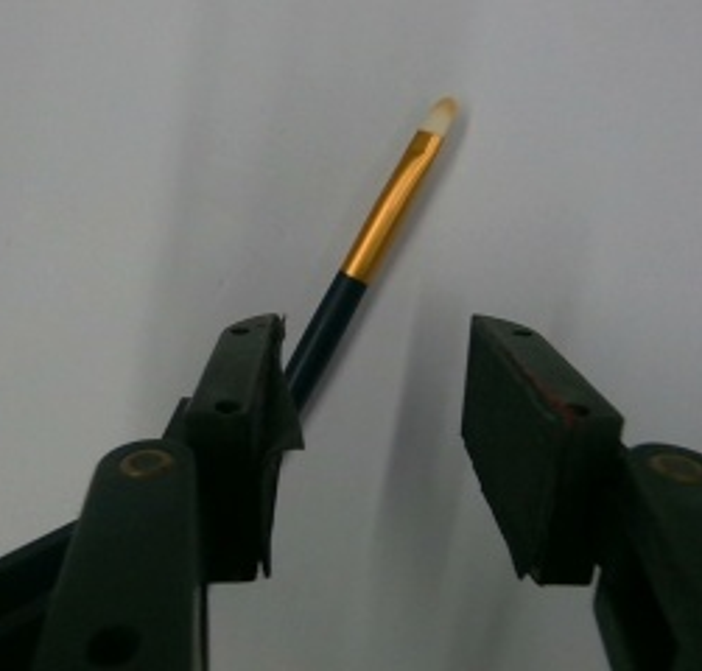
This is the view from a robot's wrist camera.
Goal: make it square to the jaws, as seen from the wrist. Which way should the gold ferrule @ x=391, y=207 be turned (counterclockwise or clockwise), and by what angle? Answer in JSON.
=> {"turn": "counterclockwise", "degrees": 27}
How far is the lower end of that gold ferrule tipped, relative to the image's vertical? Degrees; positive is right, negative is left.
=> -27
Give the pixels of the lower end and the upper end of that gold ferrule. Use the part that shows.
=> x=354, y=278 and x=430, y=131
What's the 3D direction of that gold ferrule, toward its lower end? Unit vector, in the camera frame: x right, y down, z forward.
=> (-0.46, 0.88, 0.12)
